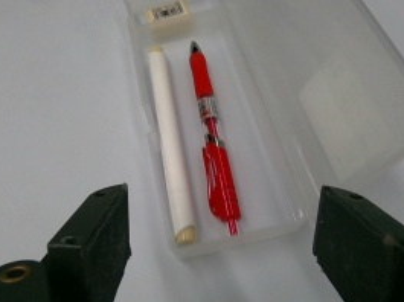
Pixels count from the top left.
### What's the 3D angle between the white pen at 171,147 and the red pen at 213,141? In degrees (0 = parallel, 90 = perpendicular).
3 degrees

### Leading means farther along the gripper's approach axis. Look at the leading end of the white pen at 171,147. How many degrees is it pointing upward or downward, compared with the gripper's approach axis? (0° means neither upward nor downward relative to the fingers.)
upward by 46 degrees

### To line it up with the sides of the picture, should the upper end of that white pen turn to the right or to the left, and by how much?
turn it to the right by 9 degrees

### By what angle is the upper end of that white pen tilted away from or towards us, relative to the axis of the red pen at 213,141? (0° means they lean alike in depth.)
away from us by 1 degree

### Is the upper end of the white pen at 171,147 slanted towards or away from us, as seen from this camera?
away from us

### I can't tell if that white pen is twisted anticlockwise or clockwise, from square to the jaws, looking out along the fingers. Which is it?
anticlockwise

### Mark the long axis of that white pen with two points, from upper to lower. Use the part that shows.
155,46 and 187,243

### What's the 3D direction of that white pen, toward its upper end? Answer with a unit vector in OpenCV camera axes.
x=-0.18, y=-0.85, z=0.50

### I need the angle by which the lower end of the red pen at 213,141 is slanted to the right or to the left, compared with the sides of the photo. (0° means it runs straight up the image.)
to the right by 10 degrees

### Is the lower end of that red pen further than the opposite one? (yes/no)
no

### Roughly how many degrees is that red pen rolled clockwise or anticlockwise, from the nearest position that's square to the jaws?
anticlockwise by 9 degrees

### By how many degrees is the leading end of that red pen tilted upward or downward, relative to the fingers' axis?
upward by 48 degrees

